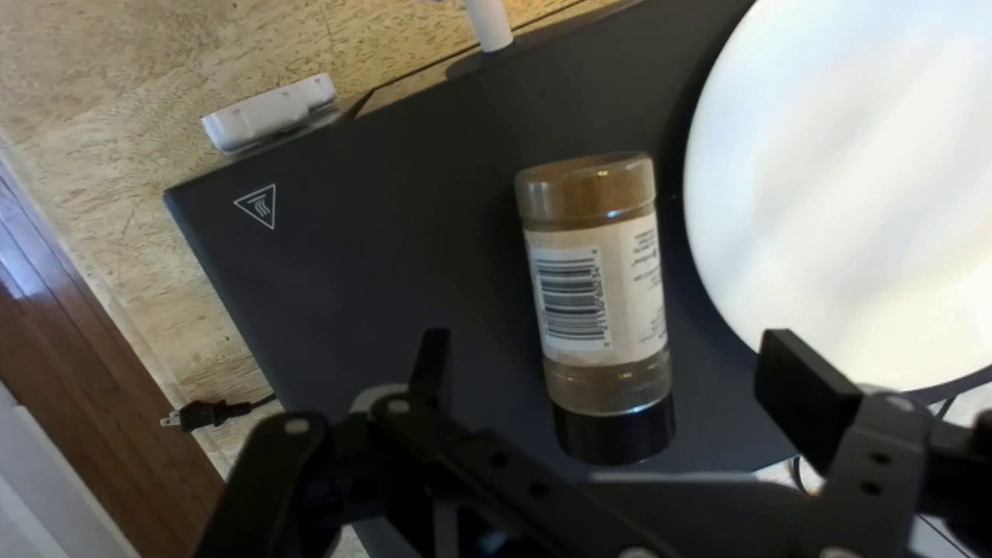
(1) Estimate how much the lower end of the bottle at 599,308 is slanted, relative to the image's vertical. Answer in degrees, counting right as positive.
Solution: 8
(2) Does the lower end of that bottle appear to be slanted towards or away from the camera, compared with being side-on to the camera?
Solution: Away from the camera.
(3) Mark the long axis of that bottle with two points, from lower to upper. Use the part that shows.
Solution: 621,463 and 577,158
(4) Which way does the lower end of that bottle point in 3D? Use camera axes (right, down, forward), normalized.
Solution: (0.18, 0.95, 0.26)
